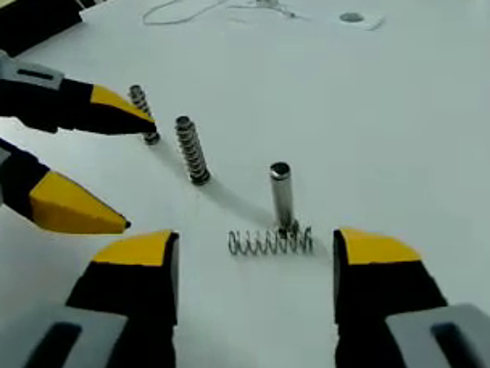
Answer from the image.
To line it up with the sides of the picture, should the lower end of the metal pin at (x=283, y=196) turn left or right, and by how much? Turn it 6 degrees left.
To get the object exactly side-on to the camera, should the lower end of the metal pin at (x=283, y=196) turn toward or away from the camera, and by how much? Turn it 51 degrees toward the camera.
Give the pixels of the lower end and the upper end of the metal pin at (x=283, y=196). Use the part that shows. (x=286, y=230) and (x=279, y=162)
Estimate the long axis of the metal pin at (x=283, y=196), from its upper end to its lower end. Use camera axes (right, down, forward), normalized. (0.14, 0.67, 0.73)
